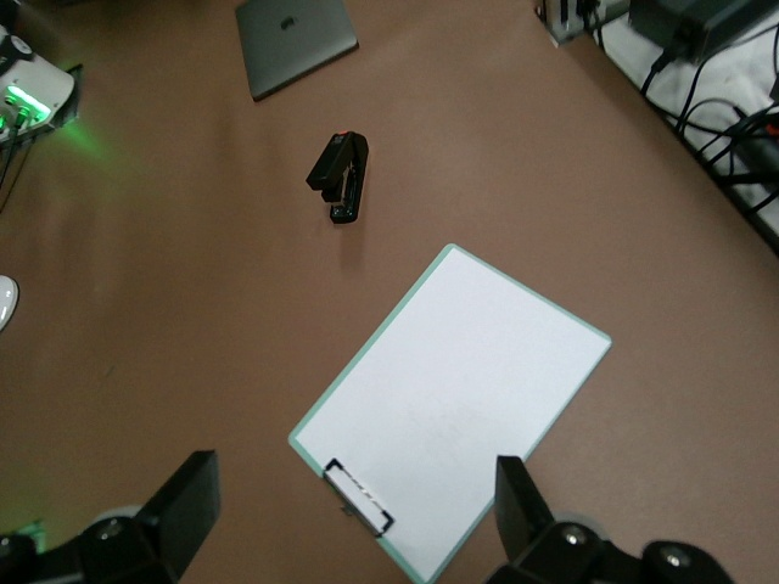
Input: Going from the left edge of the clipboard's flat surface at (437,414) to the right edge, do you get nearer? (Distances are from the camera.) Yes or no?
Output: Yes
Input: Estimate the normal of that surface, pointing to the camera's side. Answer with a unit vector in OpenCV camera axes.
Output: x=-0.33, y=-0.41, z=-0.85
